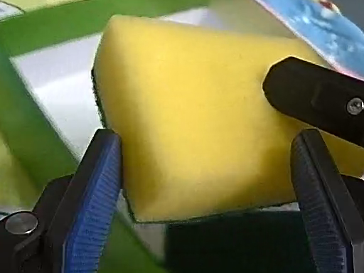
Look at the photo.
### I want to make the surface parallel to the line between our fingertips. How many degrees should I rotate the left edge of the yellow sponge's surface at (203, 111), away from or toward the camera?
turn it away from the camera by 27°

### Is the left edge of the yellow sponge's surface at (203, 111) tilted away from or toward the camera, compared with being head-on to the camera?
toward the camera

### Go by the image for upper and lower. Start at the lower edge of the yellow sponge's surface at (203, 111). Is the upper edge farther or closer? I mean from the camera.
farther

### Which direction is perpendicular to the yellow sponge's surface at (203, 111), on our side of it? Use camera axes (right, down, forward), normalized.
(0.42, -0.41, -0.81)

